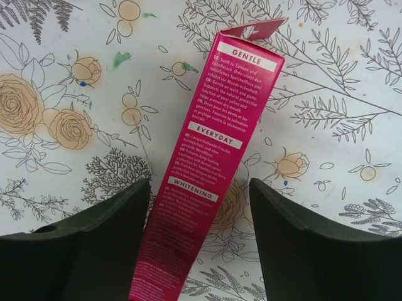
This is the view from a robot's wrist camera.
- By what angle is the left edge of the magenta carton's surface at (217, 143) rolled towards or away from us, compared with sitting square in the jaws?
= Away from us by 8°
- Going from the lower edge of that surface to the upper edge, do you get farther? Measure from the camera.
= No
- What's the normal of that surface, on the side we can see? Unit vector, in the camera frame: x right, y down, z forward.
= x=-0.14, y=0.21, z=-0.97
